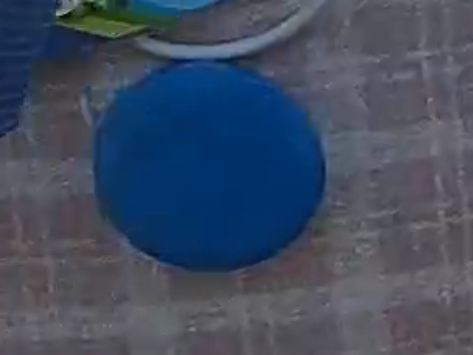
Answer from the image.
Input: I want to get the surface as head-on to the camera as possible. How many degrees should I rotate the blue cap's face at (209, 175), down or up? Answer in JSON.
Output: {"turn": "up", "degrees": 13}
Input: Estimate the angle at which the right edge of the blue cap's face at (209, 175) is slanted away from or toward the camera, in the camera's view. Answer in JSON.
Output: {"direction": "away", "degrees": 3}
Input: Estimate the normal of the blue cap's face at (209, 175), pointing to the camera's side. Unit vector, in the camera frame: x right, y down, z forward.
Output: (0.08, 0.23, -0.97)
